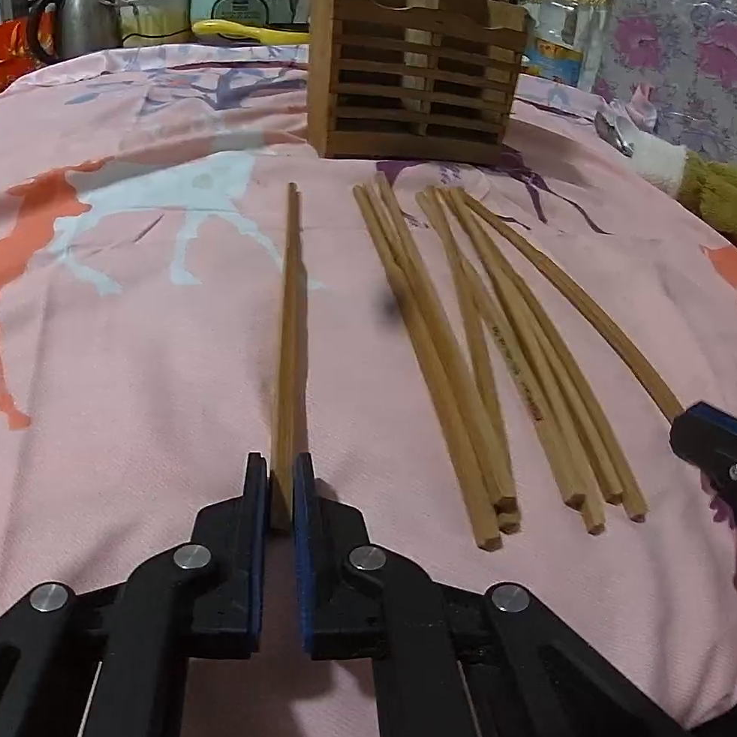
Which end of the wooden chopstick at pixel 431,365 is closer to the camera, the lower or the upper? lower
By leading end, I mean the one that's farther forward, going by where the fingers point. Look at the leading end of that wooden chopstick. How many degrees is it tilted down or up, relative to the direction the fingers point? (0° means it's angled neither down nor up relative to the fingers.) up by 30 degrees
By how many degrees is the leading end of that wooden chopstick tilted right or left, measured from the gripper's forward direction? left by 3 degrees
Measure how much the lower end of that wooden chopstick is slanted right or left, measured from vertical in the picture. right by 20 degrees
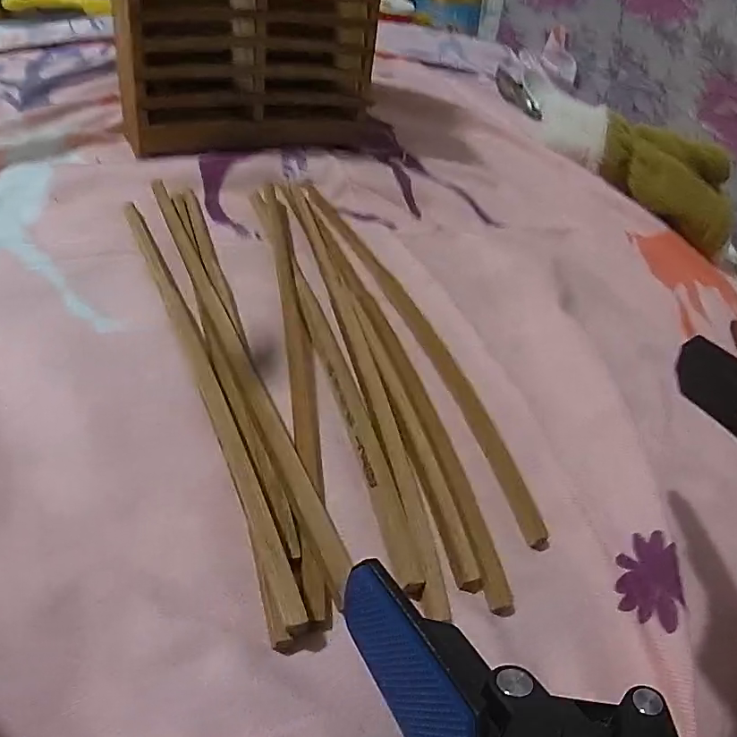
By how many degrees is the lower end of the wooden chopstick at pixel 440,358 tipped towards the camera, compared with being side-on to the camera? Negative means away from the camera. 38
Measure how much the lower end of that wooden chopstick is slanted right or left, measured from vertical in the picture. right by 33 degrees
